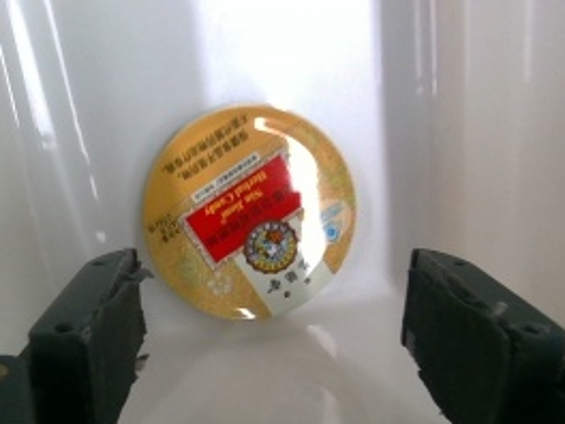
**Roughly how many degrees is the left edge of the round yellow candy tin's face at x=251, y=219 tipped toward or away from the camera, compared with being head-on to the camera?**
Toward by 8°.

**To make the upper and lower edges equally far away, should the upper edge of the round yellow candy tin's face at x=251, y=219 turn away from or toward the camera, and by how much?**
Turn it away from the camera by 9°.

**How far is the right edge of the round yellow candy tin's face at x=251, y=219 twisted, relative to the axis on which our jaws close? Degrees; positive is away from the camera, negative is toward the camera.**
6

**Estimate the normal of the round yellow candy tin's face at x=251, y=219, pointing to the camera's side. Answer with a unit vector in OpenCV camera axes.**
x=0.21, y=0.14, z=-0.97

